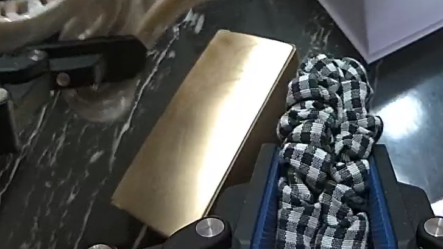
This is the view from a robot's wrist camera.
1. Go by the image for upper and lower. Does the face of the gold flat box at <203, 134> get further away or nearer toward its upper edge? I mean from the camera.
Further away
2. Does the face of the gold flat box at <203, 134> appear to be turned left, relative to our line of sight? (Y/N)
Y
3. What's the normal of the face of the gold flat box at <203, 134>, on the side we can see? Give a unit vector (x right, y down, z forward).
[-0.35, -0.48, -0.80]
